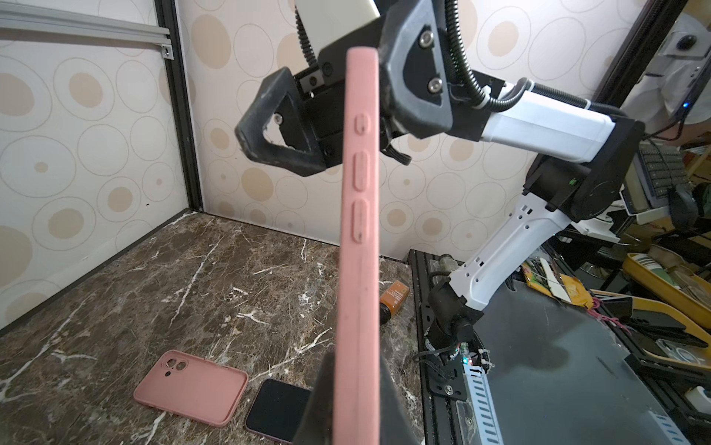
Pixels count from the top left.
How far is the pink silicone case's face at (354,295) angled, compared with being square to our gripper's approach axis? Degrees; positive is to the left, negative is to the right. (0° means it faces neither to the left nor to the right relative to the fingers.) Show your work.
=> Normal (right, down, forward): x=-0.02, y=-0.27, z=-0.96
Fingers: x=-0.02, y=-0.45, z=0.89
Result: 3
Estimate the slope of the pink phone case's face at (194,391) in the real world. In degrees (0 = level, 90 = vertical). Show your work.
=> Normal (right, down, forward): x=0.18, y=-0.84, z=-0.51
Up: x=0.17, y=-0.84, z=-0.51
Result: 0°
